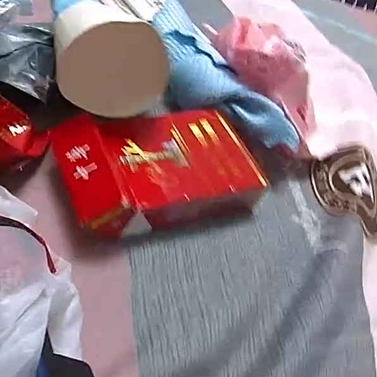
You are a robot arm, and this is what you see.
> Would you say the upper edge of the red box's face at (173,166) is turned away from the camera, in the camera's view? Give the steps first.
Normal (right, down, forward): [0.32, -0.59, -0.74]
Result: Yes.
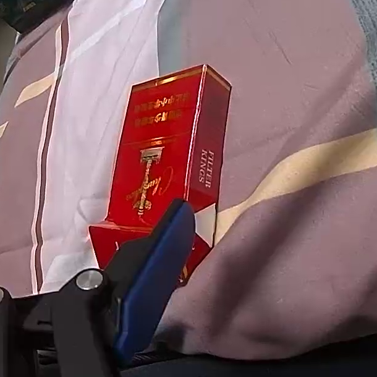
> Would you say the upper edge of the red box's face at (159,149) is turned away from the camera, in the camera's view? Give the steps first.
Normal (right, down, forward): [-0.65, -0.24, -0.72]
Result: Yes.
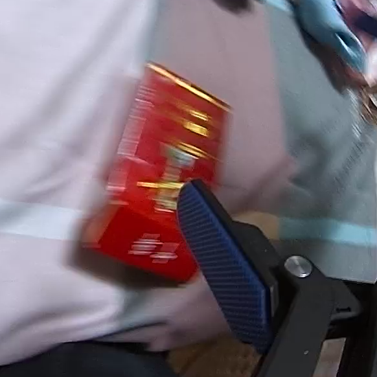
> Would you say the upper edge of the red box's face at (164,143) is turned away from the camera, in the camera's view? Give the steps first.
Normal (right, down, forward): [0.56, -0.20, -0.80]
Result: Yes.
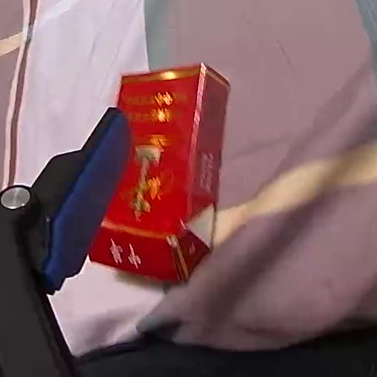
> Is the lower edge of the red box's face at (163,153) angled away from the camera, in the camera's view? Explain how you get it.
Normal (right, down, forward): [-0.57, -0.15, -0.81]
Result: No.
